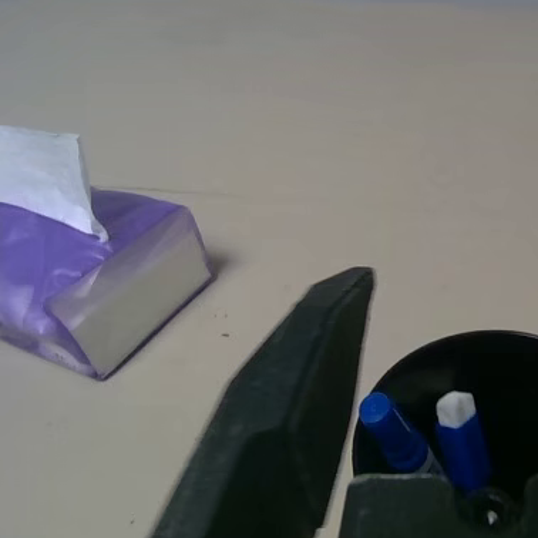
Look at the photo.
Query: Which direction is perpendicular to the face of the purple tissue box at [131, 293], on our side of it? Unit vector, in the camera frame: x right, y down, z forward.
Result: x=0.77, y=0.18, z=-0.61
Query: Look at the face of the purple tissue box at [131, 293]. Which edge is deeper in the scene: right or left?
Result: the right edge
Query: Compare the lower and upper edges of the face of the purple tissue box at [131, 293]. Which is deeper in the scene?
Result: the lower edge
